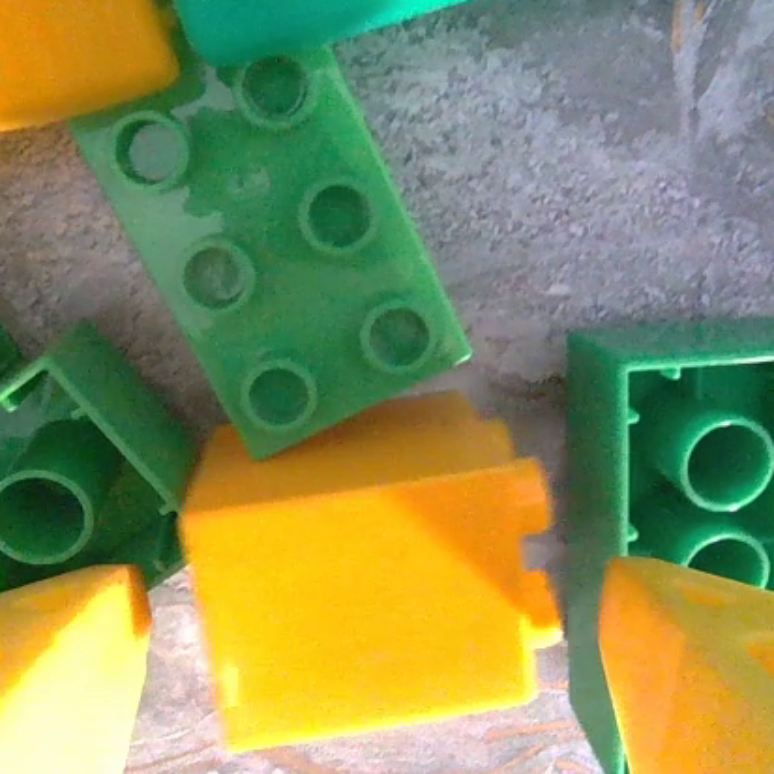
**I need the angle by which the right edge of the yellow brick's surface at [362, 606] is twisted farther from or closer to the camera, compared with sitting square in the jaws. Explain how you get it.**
Normal (right, down, forward): (0.09, 0.26, -0.96)
Line between the fingertips: (1.00, 0.00, 0.02)
Result: farther from the camera by 4°

